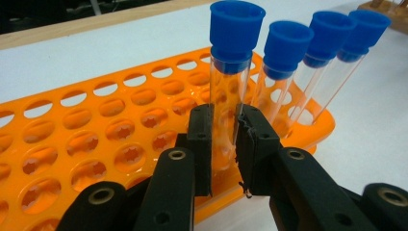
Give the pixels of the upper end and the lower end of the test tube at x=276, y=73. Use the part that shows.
x=294, y=22 and x=260, y=119
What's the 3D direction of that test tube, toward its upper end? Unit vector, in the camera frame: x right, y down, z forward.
x=-0.01, y=-0.60, z=-0.80
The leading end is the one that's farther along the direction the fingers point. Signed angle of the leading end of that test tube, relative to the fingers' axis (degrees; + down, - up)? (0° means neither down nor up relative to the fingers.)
54
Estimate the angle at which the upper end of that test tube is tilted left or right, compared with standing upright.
0°
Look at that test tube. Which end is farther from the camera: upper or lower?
the lower end
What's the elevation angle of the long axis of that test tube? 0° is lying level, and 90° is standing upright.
85°
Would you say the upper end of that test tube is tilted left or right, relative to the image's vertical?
right
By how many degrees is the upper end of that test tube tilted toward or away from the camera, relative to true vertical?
toward the camera by 5°
